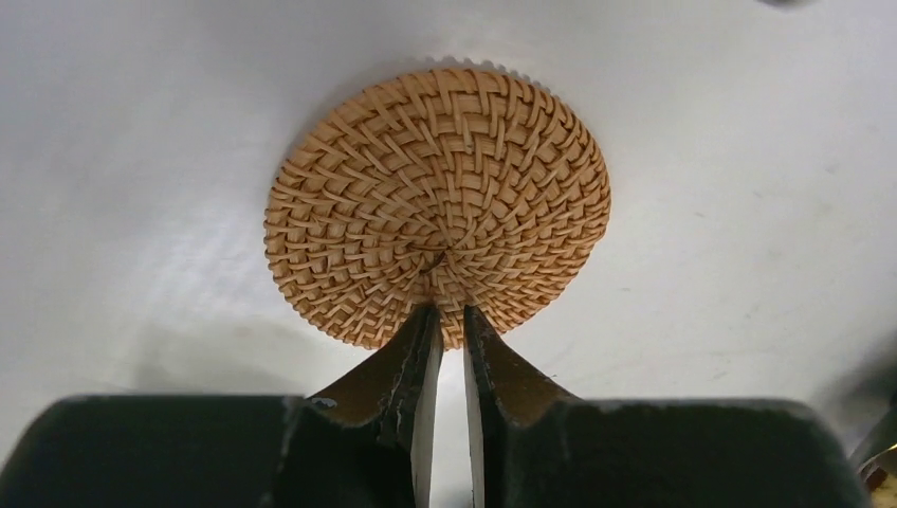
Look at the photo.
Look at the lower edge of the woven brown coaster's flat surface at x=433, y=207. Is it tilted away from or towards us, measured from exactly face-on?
Away.
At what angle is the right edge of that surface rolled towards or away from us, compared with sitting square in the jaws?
11 degrees away.
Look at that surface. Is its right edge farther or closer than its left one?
Farther.
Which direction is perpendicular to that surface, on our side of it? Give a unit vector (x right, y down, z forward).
x=0.18, y=0.61, z=-0.78
